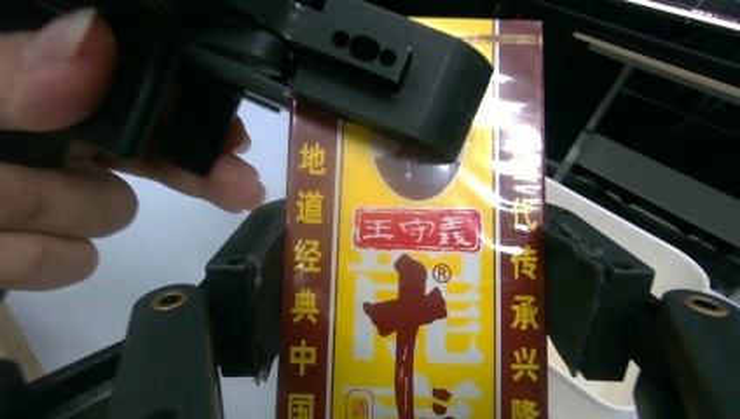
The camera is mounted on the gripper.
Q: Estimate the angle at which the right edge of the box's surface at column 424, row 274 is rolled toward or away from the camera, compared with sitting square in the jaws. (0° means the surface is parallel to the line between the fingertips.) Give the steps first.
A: Normal (right, down, forward): [0.00, -0.24, -0.97]
Line between the fingertips: [1.00, 0.01, 0.01]
Result: Toward by 1 deg
